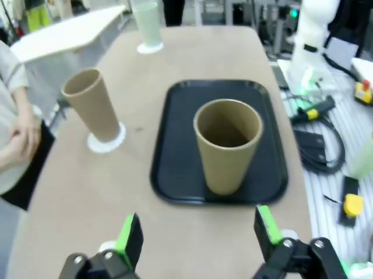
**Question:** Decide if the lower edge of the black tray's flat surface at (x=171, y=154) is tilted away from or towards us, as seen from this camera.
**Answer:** Towards

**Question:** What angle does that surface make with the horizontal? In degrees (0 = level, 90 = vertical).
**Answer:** 0°

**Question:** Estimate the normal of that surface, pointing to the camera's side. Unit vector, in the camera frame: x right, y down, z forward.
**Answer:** [-0.10, -0.60, -0.79]

